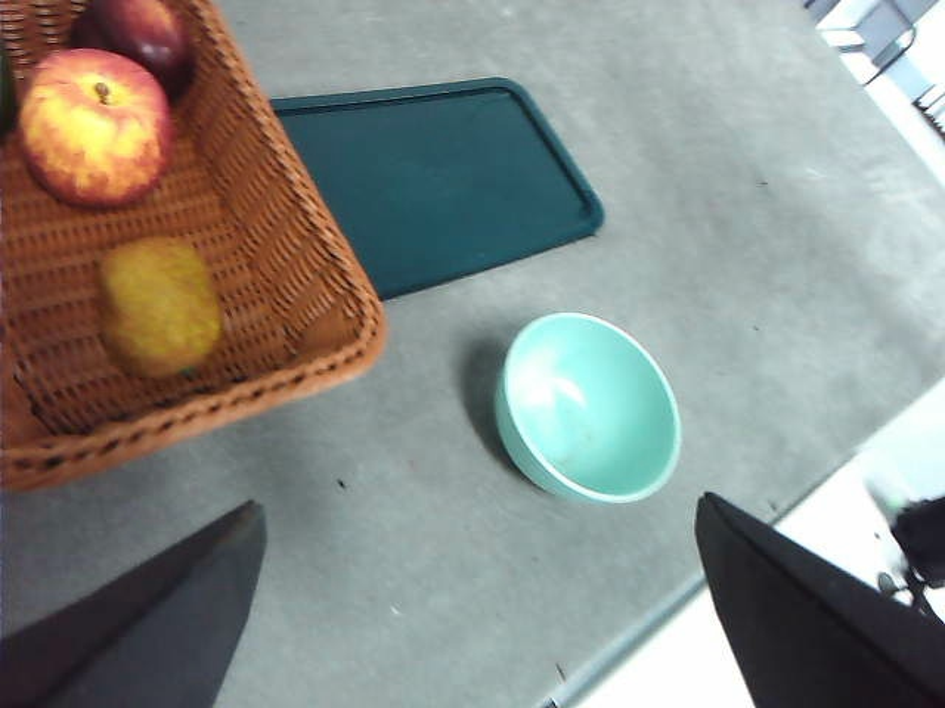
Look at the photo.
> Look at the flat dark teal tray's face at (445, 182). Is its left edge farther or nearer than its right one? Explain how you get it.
Normal (right, down, forward): (0.40, -0.45, -0.80)
Result: nearer
